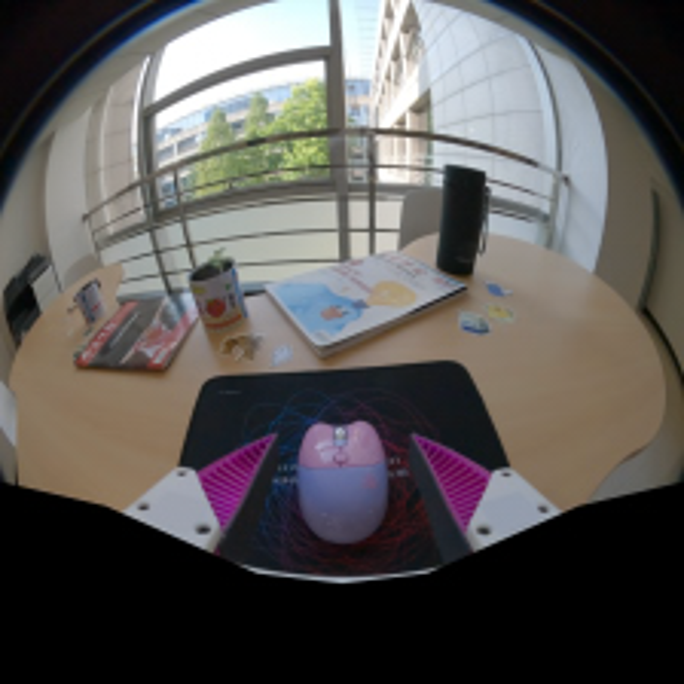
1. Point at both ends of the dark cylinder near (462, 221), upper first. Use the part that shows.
(468, 168) and (454, 274)
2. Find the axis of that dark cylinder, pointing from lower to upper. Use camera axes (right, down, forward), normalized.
x=0.00, y=-0.79, z=-0.61
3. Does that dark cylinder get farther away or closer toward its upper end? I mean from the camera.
closer
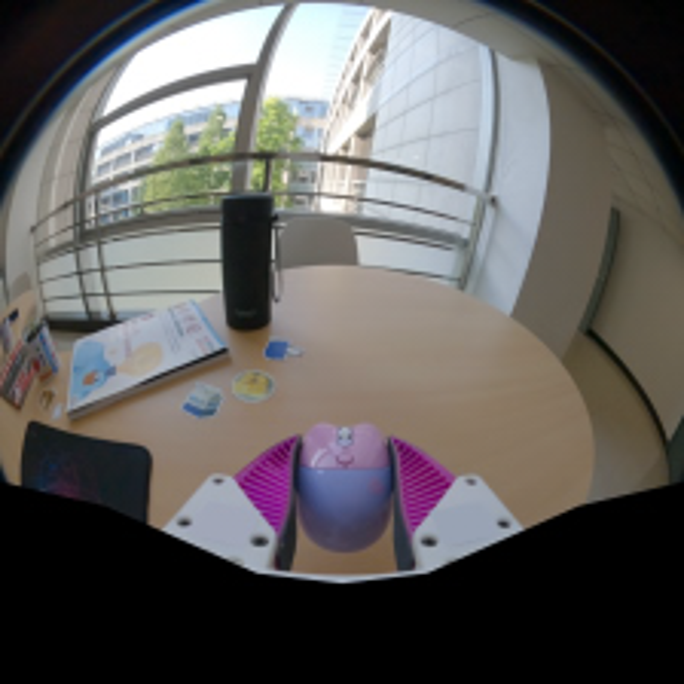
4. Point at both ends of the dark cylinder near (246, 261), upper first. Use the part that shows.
(247, 194) and (249, 328)
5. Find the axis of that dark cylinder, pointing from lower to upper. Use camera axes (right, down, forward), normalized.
x=0.11, y=-0.85, z=-0.52
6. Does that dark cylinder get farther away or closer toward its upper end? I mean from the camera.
closer
